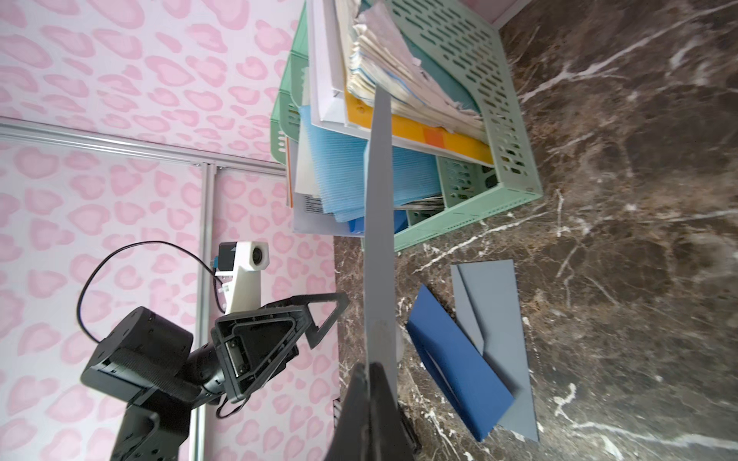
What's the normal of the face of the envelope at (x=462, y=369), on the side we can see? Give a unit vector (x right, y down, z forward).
(-0.87, -0.02, -0.49)
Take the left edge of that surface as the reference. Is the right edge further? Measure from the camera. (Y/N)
N
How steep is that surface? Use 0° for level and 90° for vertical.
2°.
